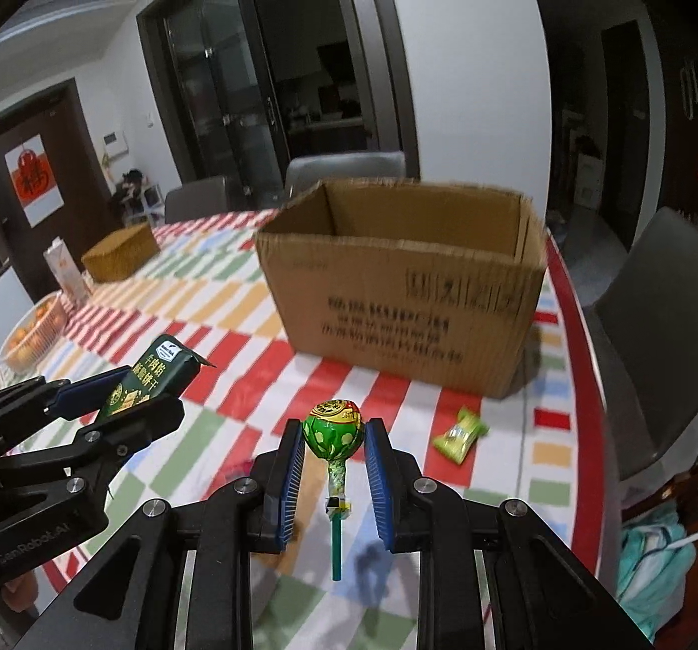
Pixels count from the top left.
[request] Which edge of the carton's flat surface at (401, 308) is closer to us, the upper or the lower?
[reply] the upper edge
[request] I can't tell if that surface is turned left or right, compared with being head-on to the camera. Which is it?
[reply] left
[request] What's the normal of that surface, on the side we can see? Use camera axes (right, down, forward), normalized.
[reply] [-0.40, 0.68, -0.62]
